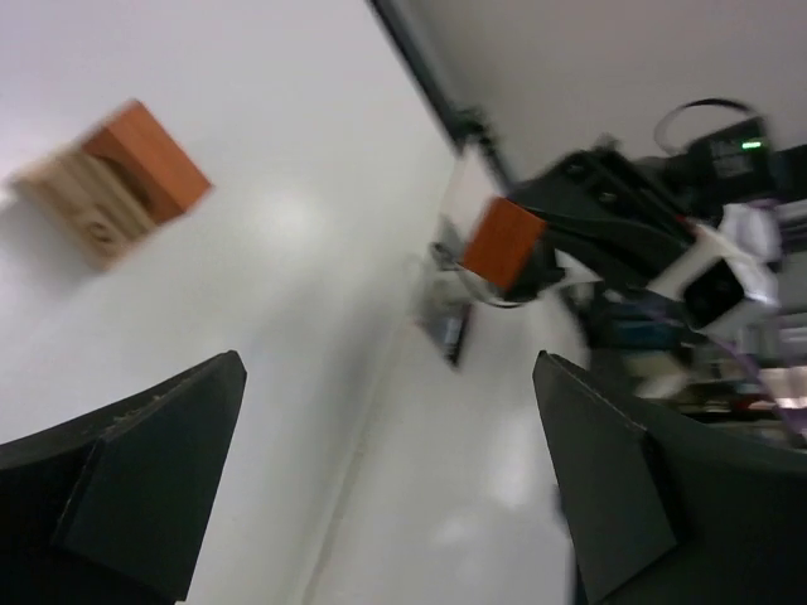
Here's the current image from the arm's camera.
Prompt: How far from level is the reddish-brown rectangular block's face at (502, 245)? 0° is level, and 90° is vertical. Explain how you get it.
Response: Normal (right, down, forward): (-0.09, 0.12, -0.99)
Up: (0.81, -0.19, -0.56)
Result: 62 degrees

